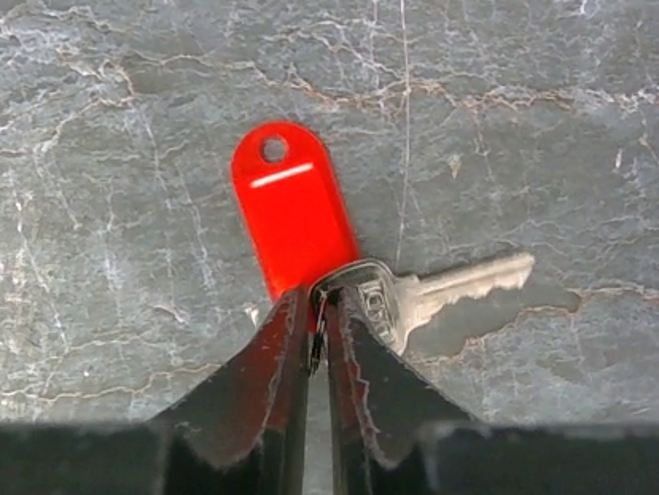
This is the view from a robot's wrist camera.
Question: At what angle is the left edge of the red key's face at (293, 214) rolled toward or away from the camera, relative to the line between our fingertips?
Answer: 0°.

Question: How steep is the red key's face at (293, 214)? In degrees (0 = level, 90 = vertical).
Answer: 5°.

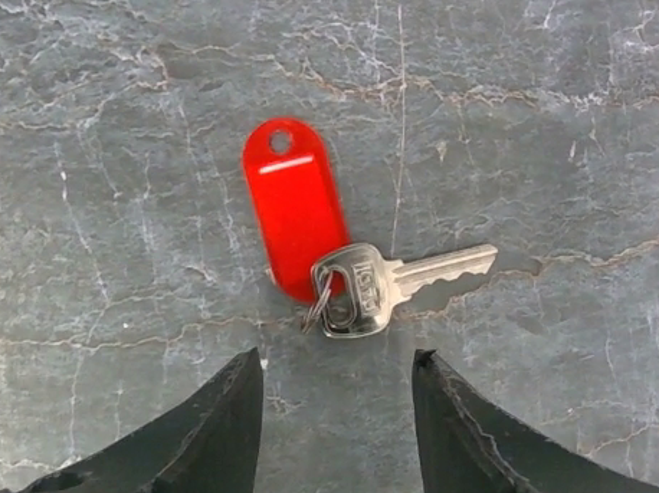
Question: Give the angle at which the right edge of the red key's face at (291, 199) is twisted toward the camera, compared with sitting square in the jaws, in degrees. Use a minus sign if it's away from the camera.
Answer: -7

